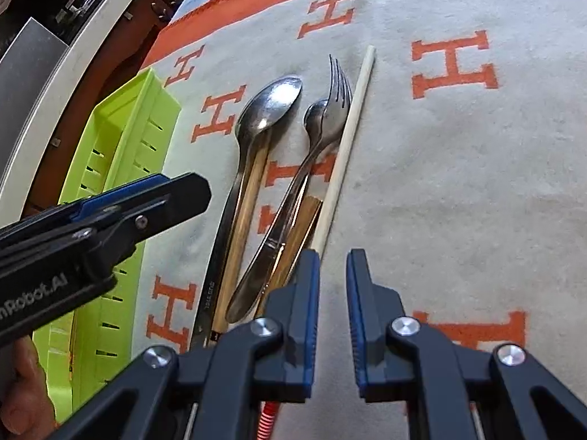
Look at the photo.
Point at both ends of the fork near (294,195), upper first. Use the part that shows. (356,67) and (234,324)
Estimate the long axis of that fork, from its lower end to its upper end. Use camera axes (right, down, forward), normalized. x=0.42, y=-0.90, z=0.11
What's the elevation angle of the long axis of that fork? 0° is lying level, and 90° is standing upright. 1°
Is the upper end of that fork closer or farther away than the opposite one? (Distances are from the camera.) farther away
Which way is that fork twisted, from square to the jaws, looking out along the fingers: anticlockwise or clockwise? clockwise
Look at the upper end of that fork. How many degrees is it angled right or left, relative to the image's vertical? right by 26°
